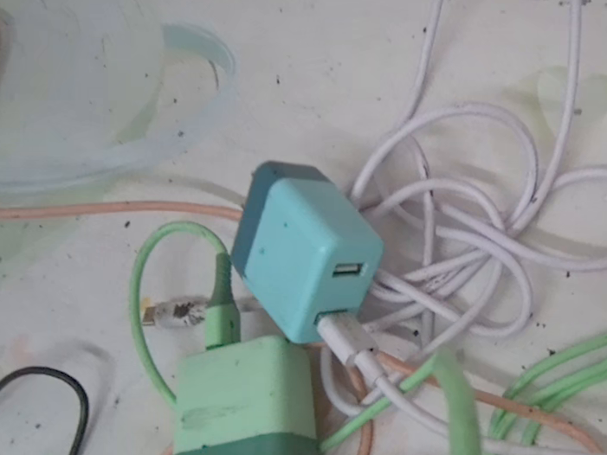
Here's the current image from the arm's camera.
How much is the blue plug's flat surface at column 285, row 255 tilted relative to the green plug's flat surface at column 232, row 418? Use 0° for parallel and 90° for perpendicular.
35°
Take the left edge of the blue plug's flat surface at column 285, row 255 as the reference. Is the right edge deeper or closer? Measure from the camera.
Closer
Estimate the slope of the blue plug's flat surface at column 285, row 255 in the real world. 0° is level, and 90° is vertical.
34°
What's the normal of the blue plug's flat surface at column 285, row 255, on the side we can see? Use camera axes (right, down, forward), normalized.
x=-0.71, y=0.06, z=-0.70
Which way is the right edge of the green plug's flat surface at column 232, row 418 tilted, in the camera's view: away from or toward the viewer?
Toward
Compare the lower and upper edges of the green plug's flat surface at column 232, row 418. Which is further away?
Upper
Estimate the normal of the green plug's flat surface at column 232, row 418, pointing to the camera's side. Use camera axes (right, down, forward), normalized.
x=-0.43, y=-0.48, z=-0.77
